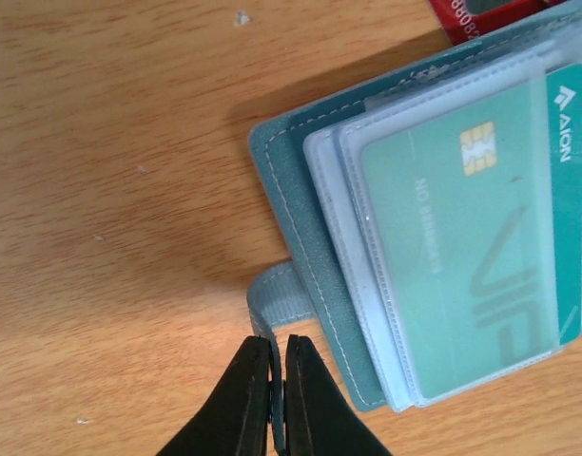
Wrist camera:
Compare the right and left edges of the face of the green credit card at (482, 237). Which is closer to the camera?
the left edge
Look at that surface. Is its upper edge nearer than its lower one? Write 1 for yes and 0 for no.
1
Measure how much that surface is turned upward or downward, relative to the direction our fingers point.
upward by 3°
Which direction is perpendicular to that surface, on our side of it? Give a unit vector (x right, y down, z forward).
x=0.16, y=0.39, z=-0.91
